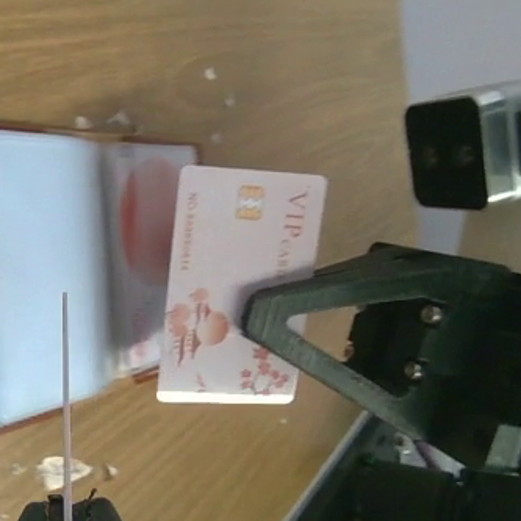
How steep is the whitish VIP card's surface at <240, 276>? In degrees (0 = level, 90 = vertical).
34°
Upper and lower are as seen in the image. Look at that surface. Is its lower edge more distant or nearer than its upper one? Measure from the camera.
More distant
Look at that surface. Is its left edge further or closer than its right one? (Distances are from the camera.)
Closer
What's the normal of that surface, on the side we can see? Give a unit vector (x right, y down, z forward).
(0.50, 0.11, -0.86)
